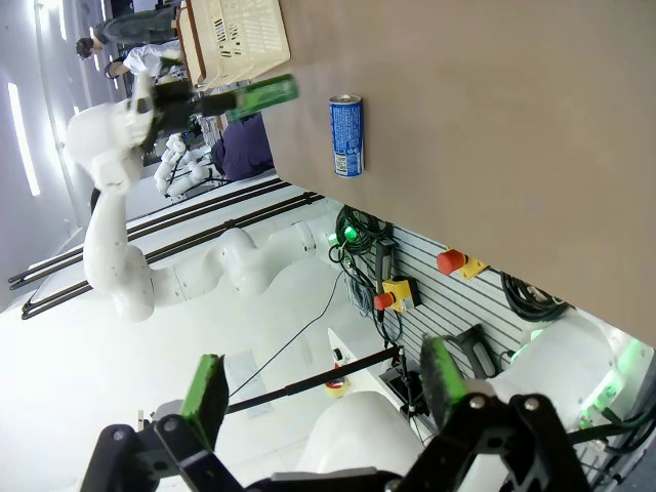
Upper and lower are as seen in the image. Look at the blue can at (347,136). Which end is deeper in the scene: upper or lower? lower
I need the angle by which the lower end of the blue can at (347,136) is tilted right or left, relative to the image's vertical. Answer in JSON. {"direction": "right", "degrees": 3}
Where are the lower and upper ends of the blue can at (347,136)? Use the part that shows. (349,177) and (345,94)
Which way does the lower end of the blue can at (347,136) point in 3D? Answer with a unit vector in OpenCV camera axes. (0.07, 0.79, 0.60)
